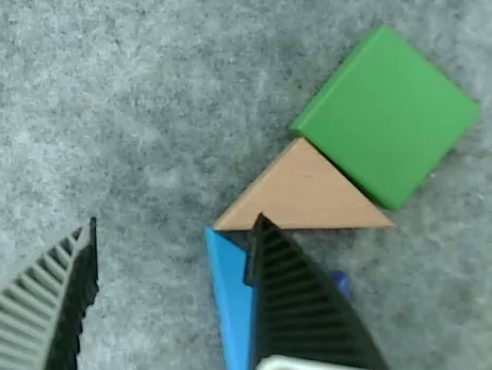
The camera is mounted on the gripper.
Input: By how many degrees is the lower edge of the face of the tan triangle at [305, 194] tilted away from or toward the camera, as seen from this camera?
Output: away by 10°
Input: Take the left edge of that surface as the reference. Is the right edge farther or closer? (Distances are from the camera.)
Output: farther
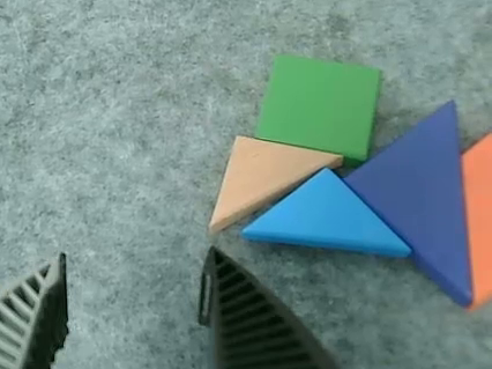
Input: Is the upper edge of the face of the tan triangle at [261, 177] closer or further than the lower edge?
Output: further
